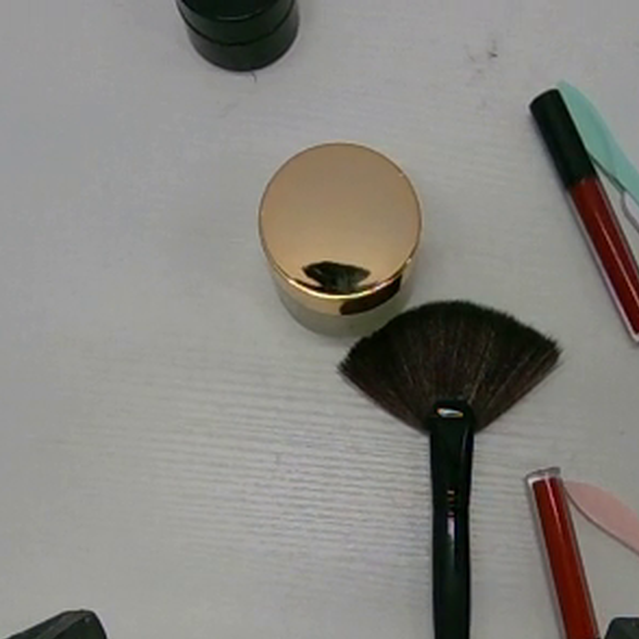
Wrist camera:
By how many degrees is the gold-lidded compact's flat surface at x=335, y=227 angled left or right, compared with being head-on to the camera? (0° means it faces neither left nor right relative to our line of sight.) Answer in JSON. {"direction": "left", "degrees": 3}
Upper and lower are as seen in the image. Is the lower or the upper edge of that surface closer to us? lower
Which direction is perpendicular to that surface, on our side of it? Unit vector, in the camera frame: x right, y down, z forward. [-0.07, -0.27, -0.96]
